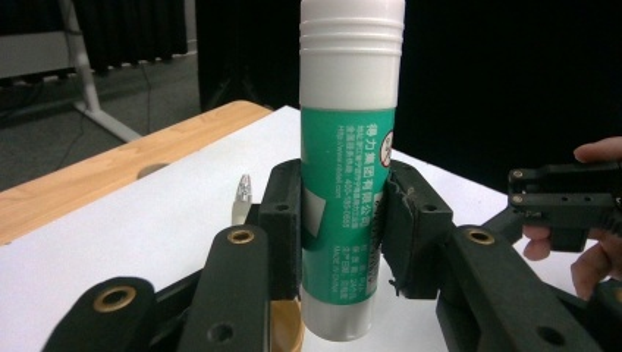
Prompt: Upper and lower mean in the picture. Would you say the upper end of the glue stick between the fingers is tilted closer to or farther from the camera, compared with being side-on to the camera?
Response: closer to the camera

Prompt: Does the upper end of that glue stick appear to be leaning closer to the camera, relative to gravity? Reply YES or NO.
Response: NO

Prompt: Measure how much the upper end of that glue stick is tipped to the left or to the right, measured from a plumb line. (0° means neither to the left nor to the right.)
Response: 13 degrees to the left

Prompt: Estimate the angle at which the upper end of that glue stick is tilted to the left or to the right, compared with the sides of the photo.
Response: 3 degrees to the right

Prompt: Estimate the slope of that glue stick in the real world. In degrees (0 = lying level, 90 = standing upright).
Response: 67 degrees

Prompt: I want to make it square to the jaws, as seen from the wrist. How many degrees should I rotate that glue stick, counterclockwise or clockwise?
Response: turn it 2 degrees counterclockwise

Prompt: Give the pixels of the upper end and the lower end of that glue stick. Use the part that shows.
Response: column 357, row 0 and column 336, row 340

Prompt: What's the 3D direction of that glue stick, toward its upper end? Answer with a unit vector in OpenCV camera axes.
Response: [0.03, -0.97, -0.25]

